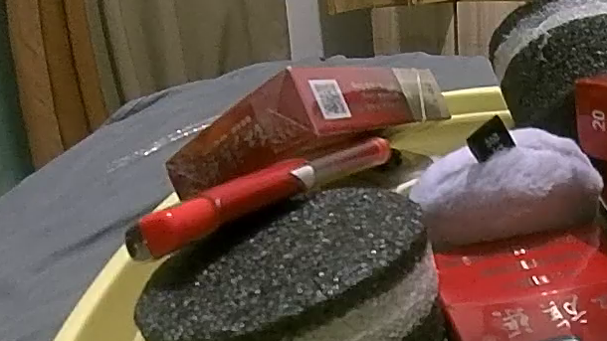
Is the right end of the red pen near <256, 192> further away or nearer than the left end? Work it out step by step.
Ends: right <391, 149>; left <126, 248>
Axis, left to right (right, down, forward): x=0.63, y=-0.19, z=0.75
Result: further away
